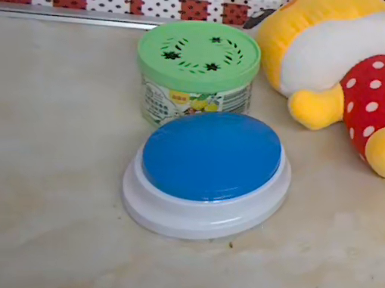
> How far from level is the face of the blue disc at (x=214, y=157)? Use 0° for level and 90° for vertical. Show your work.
Normal (right, down, forward): x=0.04, y=-0.67, z=-0.74
Up: x=0.01, y=-0.73, z=-0.69
Result: 5 degrees
